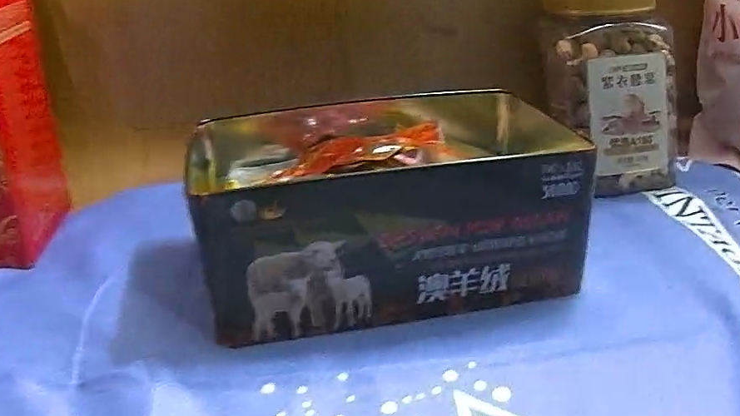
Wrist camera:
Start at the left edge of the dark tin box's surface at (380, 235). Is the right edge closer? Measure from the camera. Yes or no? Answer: no
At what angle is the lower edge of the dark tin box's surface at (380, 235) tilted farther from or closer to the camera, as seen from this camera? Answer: 26 degrees farther from the camera
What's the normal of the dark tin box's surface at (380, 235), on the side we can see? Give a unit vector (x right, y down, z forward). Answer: [0.21, 0.39, -0.90]
